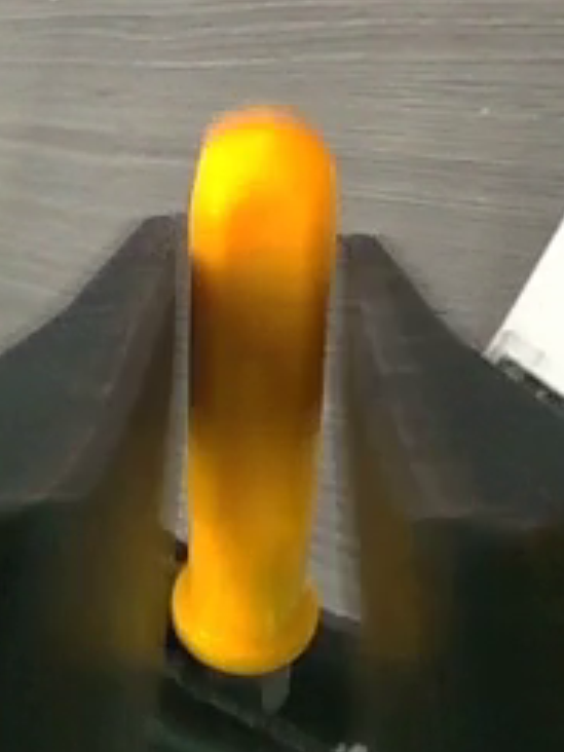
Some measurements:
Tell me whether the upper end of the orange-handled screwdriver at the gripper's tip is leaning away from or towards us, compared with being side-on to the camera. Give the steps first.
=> Ends: upper column 266, row 109; lower column 251, row 674
Axis, lower to upper (right, down, forward): [0.03, -0.79, -0.62]
Result: towards
